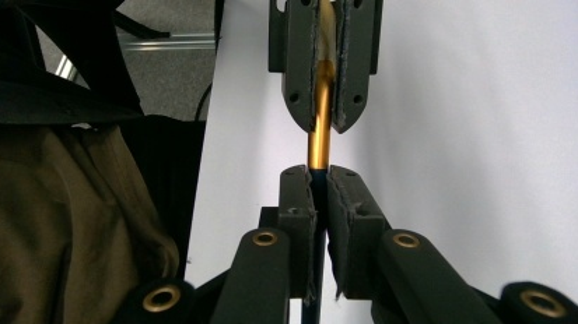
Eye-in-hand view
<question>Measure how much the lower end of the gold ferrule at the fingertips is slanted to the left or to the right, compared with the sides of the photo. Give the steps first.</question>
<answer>Ends: lower (318,168); upper (326,60)
Result: Left by 4 degrees</answer>
